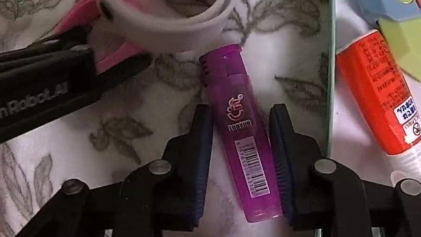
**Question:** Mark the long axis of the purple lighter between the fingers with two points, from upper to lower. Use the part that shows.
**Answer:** 215,48 and 270,219

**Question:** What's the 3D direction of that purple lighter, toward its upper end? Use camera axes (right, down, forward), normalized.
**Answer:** [-0.28, -0.96, 0.08]

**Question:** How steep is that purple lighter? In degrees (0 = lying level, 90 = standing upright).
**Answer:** 0 degrees

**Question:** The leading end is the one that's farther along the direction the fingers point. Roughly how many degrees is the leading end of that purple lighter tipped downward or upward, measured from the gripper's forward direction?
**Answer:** 56 degrees upward

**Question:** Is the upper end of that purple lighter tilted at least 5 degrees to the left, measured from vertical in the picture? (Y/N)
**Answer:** Y

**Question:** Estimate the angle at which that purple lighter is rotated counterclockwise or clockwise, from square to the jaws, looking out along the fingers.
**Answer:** 21 degrees counterclockwise

